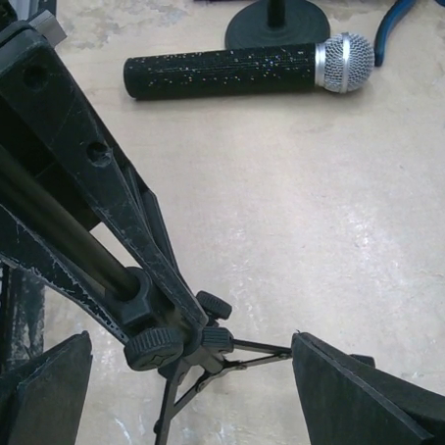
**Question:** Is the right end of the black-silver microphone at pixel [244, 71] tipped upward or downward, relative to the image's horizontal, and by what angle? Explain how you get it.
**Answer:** Ends: right [373, 63]; left [124, 80]
Result: Up by 4°.

